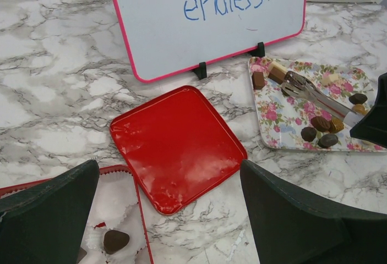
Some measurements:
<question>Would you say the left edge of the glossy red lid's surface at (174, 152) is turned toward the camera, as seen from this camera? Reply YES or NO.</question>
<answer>YES</answer>
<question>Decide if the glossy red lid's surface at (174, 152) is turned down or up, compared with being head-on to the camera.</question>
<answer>up</answer>
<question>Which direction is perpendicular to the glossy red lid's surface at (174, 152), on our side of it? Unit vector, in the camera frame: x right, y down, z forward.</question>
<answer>[0.21, -0.42, -0.88]</answer>
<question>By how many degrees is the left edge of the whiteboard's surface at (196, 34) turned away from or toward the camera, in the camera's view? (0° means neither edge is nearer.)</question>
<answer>toward the camera by 30 degrees</answer>
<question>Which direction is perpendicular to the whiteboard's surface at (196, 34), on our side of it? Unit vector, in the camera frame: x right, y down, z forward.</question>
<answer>[0.48, 0.35, -0.80]</answer>
